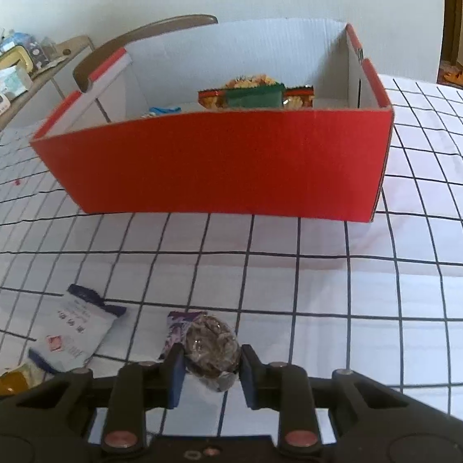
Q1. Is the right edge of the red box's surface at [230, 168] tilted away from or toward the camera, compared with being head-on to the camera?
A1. toward

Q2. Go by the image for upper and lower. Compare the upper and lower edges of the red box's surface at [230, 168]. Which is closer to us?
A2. upper

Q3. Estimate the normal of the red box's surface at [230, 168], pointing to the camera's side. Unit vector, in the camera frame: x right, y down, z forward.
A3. [-0.18, 0.85, -0.50]

